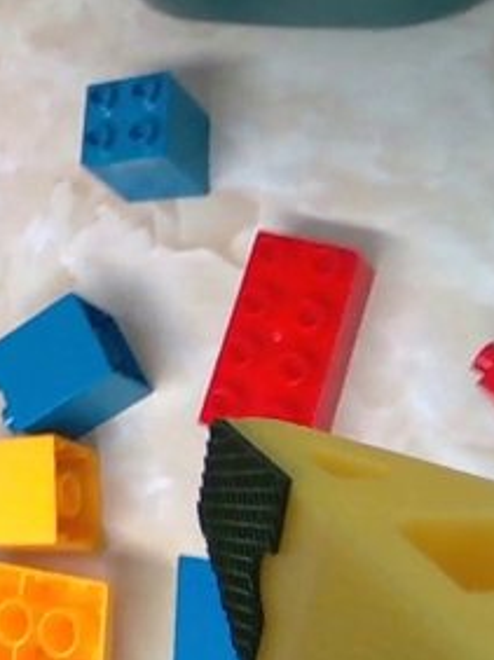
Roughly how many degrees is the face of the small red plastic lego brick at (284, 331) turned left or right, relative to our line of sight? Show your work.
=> Normal (right, down, forward): (-0.30, -0.23, -0.93)
Result: 16 degrees left
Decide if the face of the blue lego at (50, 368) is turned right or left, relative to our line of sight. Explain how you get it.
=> Normal (right, down, forward): (-0.32, -0.23, -0.92)
Result: Left
